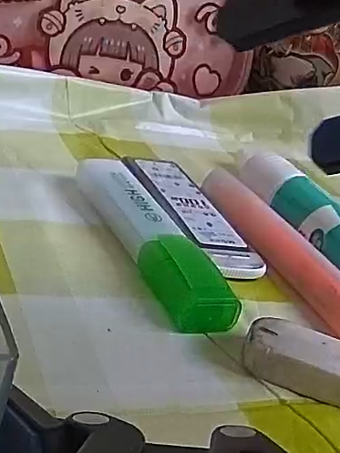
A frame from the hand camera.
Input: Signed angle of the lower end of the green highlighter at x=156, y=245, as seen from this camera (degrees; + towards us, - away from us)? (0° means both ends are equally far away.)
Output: 52
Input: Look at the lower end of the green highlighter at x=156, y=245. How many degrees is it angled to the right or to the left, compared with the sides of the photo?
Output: 37 degrees to the right
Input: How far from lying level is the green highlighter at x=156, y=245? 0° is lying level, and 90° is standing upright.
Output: 1 degree
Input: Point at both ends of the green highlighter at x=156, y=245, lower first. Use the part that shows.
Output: x=222, y=336 and x=87, y=156
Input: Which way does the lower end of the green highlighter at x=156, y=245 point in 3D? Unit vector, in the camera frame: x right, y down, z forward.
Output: (0.42, 0.48, -0.77)
